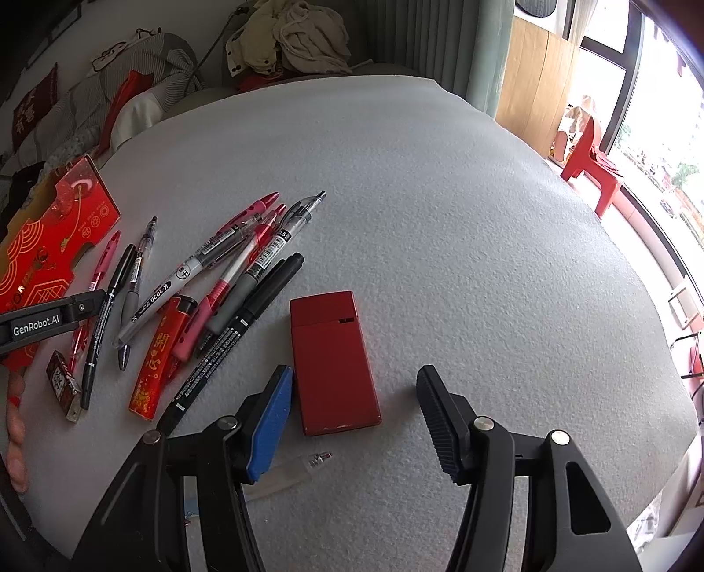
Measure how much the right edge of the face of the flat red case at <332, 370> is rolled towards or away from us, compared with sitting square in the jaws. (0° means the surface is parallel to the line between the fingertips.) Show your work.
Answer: Normal (right, down, forward): (0.03, -0.58, -0.82)
Line between the fingertips: (1.00, 0.00, 0.00)
Result: away by 2°
